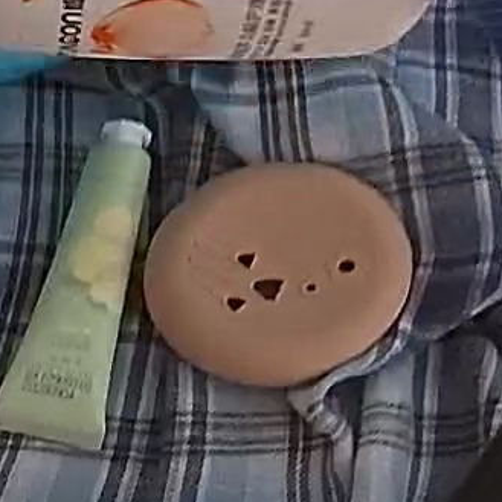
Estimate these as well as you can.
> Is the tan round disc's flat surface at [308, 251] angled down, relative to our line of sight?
No.
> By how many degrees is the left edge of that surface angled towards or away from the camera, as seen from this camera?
5° towards.
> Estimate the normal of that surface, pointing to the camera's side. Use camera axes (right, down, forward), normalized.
x=0.04, y=-0.41, z=-0.91
